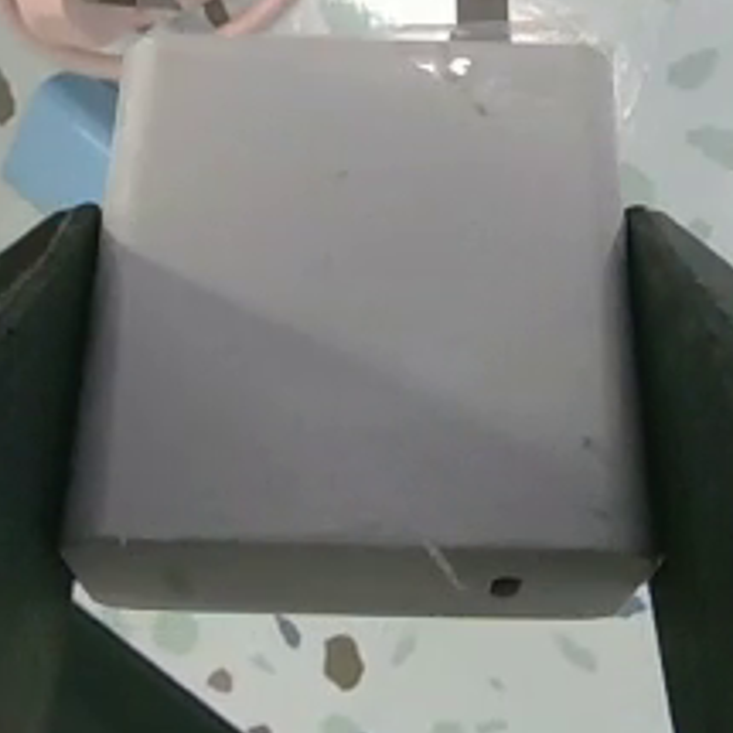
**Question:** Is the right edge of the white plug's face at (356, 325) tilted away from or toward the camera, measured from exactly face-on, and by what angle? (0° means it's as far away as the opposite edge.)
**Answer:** 1° toward the camera

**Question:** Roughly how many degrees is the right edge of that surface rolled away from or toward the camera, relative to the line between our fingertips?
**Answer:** 1° toward the camera

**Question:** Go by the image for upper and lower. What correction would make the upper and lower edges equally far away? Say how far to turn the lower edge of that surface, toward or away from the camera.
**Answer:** turn it 18° away from the camera

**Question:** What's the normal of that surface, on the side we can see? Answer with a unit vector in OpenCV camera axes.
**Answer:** (-0.02, -0.28, -0.96)

